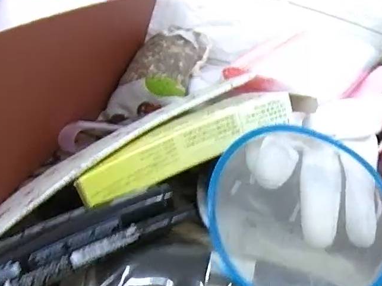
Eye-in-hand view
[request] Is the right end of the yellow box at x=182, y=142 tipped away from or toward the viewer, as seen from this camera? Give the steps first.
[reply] Ends: right x=289, y=98; left x=80, y=197
Axis, left to right (right, down, forward): x=0.87, y=-0.41, z=0.27
Result: Away.
